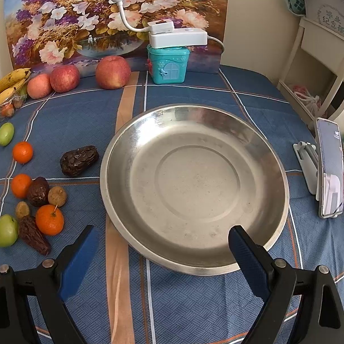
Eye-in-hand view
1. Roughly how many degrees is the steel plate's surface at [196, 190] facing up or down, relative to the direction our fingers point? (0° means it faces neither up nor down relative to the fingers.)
44° up
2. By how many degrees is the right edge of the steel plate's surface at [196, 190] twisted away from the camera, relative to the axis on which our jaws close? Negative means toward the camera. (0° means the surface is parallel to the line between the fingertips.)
2
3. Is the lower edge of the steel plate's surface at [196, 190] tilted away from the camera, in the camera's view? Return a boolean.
false
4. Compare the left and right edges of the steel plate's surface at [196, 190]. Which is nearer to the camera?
left
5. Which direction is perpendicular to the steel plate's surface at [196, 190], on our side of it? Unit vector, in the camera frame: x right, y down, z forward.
(0.08, -0.53, -0.85)
